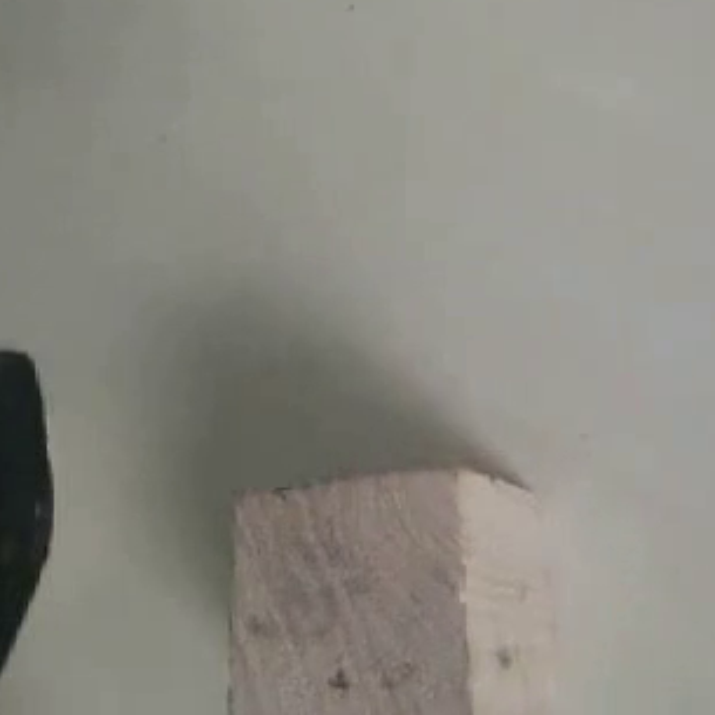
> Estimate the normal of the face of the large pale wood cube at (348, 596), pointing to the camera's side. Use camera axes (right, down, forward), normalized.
(-0.44, -0.24, -0.87)
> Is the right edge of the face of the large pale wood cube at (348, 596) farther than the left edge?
no
